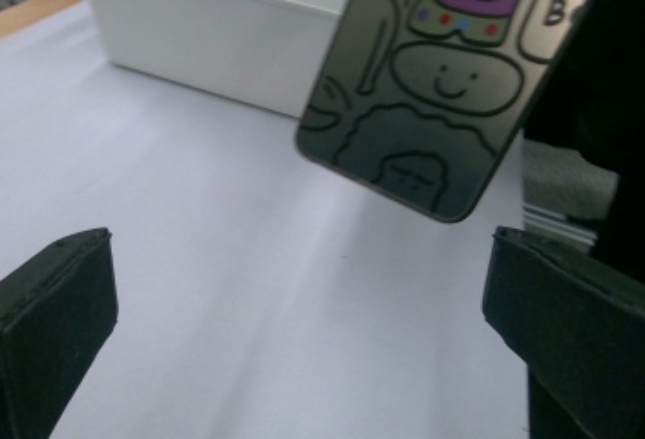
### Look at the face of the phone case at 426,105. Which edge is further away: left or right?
Left

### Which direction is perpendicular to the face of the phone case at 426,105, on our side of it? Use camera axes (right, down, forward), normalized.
[-0.37, 0.13, -0.92]

